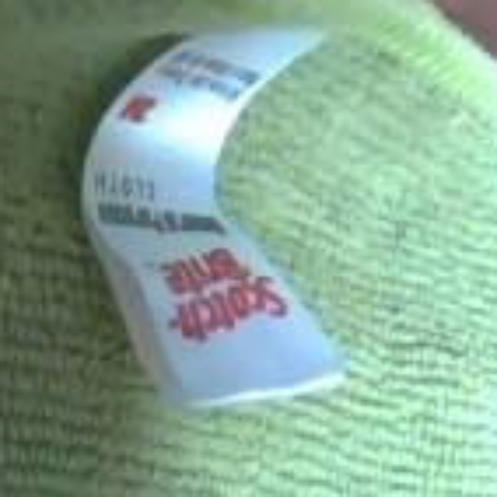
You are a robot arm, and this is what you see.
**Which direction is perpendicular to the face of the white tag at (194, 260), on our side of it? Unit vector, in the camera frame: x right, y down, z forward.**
[0.50, -0.32, -0.81]

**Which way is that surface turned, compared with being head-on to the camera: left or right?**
Right.

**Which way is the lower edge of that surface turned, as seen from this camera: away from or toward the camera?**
Toward.

